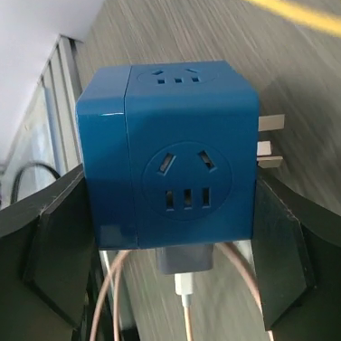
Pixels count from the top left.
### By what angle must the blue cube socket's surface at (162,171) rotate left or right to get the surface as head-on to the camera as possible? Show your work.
Normal (right, down, forward): (0.05, 0.42, -0.91)
Result: turn it left by 2°

